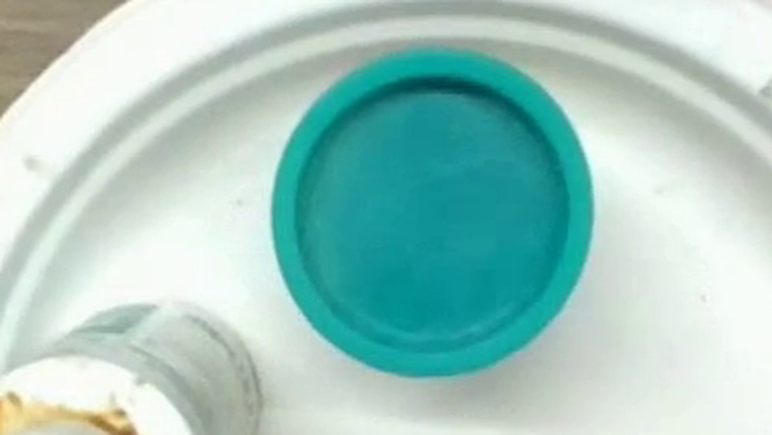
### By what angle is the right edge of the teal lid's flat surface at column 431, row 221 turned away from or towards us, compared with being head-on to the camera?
Towards by 2 deg

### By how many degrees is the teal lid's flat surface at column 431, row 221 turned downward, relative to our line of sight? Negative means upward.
3

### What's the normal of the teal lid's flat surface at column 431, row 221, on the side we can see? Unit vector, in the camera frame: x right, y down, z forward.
[-0.07, 0.06, -1.00]

